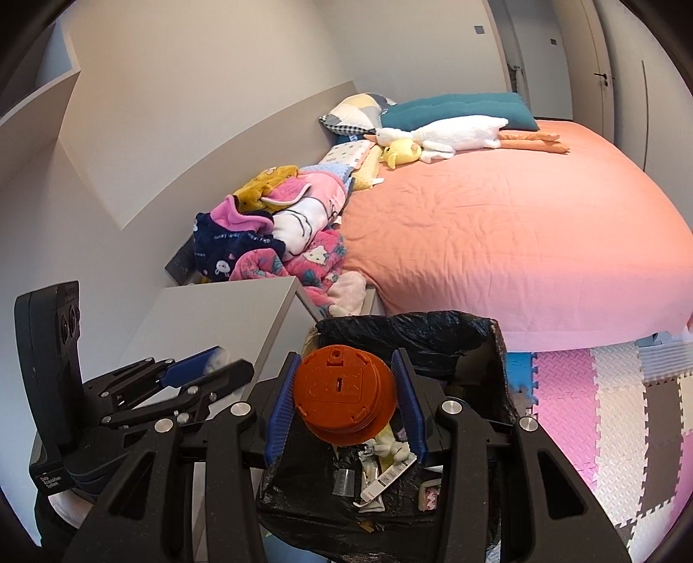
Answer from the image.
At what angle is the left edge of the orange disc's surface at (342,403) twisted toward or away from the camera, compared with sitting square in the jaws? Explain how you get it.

Normal (right, down, forward): (-0.19, -0.55, -0.81)
Line between the fingertips: (1.00, 0.00, 0.00)
Result: 11° away.

